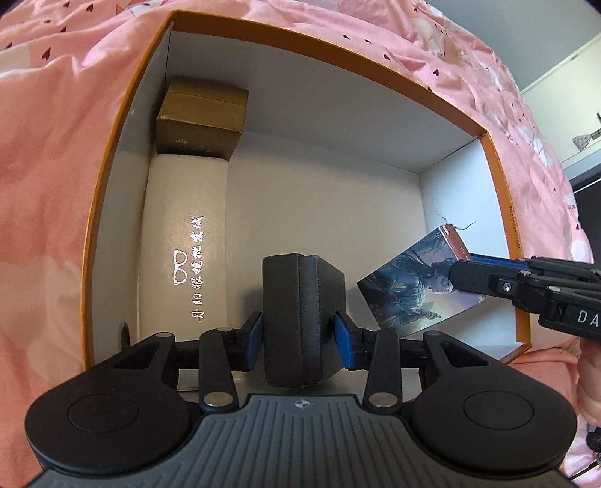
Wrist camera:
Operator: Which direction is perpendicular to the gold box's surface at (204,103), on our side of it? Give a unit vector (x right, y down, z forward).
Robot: [0.44, -0.24, -0.86]
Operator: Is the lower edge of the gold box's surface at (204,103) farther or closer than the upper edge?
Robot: Closer.
